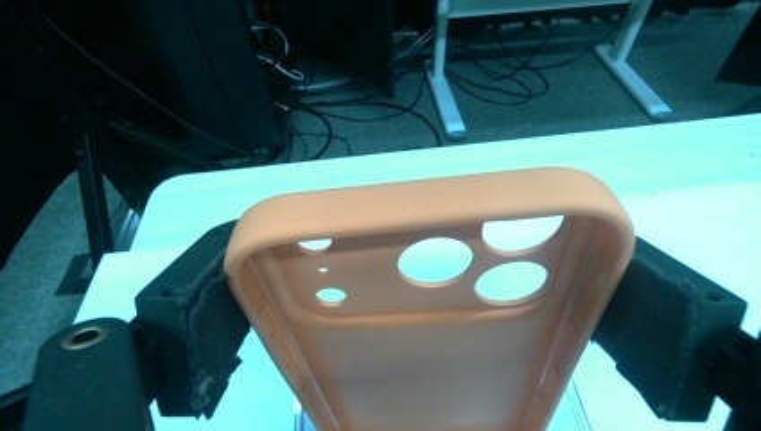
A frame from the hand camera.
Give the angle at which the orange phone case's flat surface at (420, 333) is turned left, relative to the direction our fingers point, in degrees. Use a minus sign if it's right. 0
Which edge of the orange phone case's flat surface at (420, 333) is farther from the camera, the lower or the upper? The lower edge
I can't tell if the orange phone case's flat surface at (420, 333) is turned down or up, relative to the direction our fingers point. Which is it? Down
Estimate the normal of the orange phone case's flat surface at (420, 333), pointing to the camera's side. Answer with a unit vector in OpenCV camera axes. x=-0.01, y=0.60, z=-0.80
